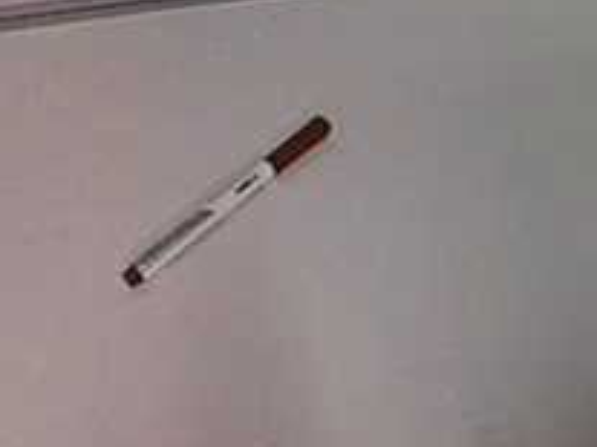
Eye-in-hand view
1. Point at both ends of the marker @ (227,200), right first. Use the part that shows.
(329,122) and (126,281)
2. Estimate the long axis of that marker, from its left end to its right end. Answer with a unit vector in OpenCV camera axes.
x=0.75, y=-0.59, z=0.28
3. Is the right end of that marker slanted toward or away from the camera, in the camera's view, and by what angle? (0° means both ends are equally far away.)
Away by 14 deg
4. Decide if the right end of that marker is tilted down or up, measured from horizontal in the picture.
Up
